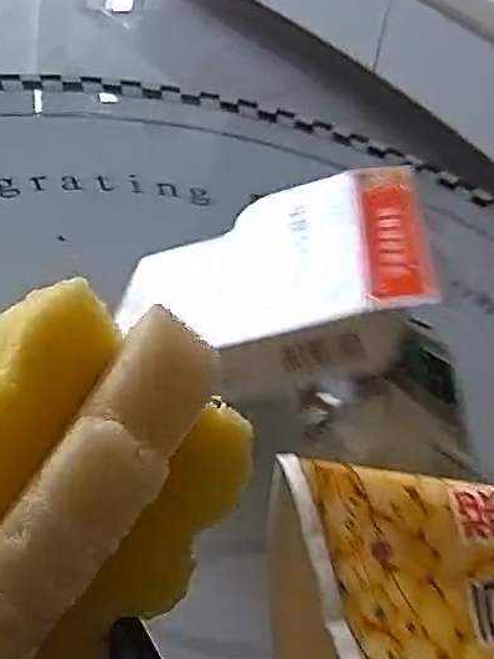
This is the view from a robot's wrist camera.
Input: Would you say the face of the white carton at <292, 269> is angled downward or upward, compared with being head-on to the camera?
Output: Up.
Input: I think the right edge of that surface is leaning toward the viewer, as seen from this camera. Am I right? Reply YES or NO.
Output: YES
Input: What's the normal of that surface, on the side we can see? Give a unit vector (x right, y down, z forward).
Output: [-0.37, -0.73, -0.57]
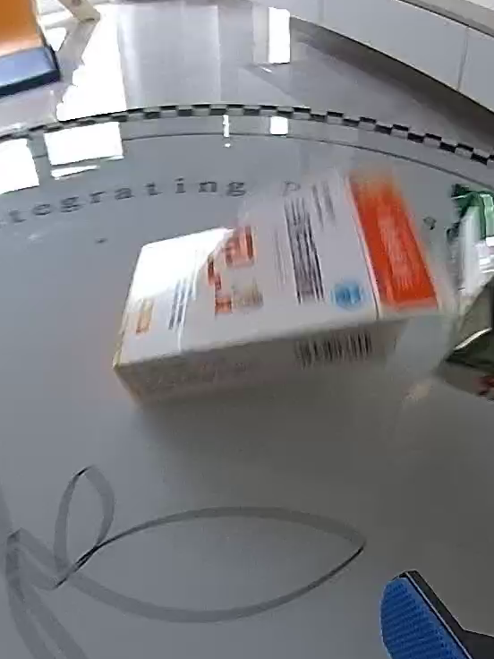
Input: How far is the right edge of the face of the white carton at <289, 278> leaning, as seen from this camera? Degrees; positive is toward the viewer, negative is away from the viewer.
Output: 17
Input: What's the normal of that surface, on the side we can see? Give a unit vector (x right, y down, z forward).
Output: [-0.29, -0.56, -0.78]
